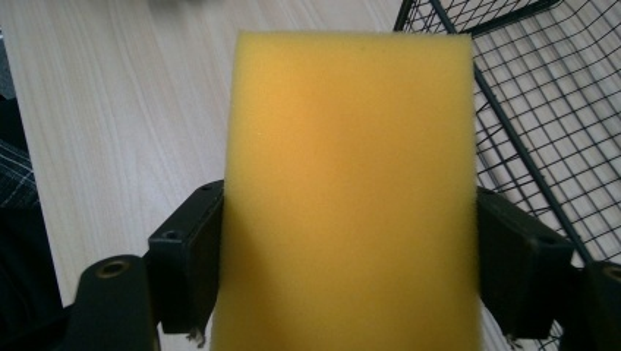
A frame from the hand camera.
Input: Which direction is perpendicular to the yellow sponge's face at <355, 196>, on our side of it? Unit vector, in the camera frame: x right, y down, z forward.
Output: (-0.01, -0.10, -0.99)
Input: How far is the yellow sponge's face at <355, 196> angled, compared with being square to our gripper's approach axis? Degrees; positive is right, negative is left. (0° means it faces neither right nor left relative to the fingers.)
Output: -1
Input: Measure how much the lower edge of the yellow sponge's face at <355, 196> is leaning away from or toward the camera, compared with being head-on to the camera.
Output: Toward by 2°.
